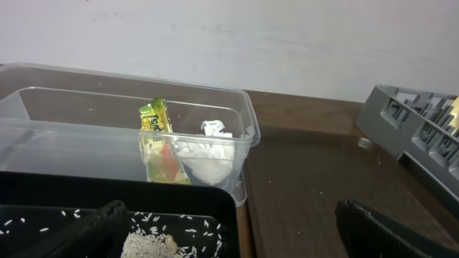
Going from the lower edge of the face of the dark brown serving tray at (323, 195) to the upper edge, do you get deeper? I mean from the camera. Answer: Yes.
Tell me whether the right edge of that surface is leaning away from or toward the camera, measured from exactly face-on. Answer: Away.
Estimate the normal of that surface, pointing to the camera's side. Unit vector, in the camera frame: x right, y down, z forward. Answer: [0.15, -0.83, -0.54]
